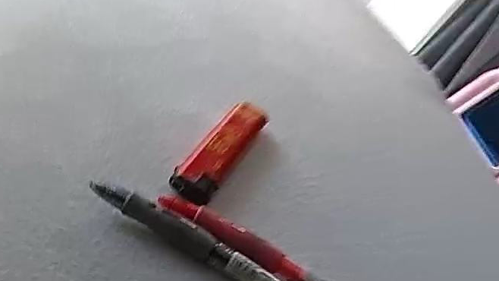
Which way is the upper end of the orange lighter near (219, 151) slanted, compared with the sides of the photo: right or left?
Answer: right
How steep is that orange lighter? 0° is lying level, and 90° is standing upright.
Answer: 3 degrees
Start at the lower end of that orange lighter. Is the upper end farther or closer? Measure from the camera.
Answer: farther
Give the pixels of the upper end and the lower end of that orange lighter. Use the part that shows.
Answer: (254, 104) and (184, 200)
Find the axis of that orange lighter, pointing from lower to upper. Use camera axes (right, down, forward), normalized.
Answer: (0.37, -0.56, 0.74)
